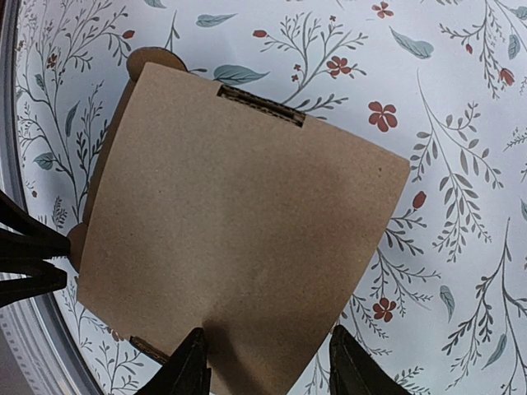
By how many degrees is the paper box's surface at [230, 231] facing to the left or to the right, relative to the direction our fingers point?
To the left by 11 degrees.

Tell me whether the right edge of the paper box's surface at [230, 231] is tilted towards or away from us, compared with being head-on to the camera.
Towards us.

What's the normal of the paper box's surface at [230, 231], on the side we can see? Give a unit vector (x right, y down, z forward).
[-0.19, 0.06, -0.98]

